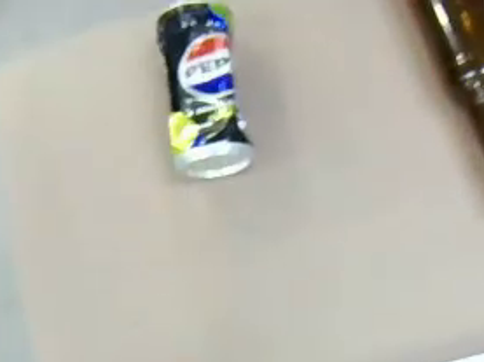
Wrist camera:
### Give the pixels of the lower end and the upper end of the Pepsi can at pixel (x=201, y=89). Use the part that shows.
(x=217, y=177) and (x=186, y=2)

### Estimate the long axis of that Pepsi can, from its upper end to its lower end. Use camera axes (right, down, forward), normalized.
[0.16, 0.94, -0.30]

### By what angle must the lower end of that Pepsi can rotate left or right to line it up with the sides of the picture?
turn it 10 degrees left

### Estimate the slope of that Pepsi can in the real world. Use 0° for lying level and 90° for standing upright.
1 degree

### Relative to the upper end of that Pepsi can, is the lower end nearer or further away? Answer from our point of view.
nearer

